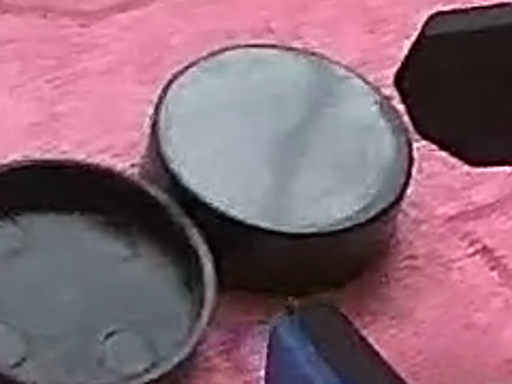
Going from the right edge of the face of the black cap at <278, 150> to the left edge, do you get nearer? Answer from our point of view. Yep
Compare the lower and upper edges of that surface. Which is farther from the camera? The upper edge
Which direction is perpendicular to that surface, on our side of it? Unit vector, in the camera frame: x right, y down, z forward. x=0.18, y=-0.67, z=-0.72
